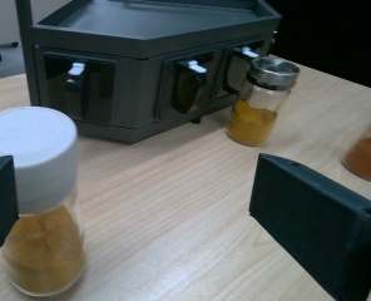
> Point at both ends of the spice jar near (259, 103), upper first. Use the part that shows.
(279, 58) and (242, 144)
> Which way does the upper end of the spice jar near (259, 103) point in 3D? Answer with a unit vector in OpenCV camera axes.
x=0.22, y=-0.80, z=-0.56
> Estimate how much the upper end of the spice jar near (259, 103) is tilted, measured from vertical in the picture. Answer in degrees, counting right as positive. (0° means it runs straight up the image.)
23
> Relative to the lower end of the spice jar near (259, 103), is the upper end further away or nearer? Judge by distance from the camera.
nearer
